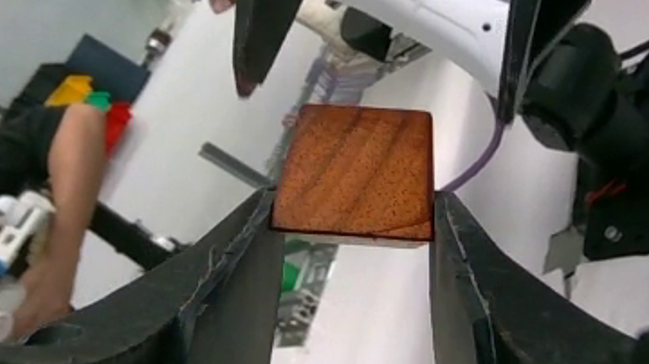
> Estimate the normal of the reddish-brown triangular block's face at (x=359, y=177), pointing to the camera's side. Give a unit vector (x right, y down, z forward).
(-0.05, -0.77, -0.64)
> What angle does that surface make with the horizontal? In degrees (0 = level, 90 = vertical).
49°
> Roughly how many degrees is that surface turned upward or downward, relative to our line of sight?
up by 50°
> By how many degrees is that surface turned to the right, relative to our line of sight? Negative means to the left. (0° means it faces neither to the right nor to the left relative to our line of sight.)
-2
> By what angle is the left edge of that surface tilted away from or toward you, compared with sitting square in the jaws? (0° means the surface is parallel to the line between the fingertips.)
toward by 1°
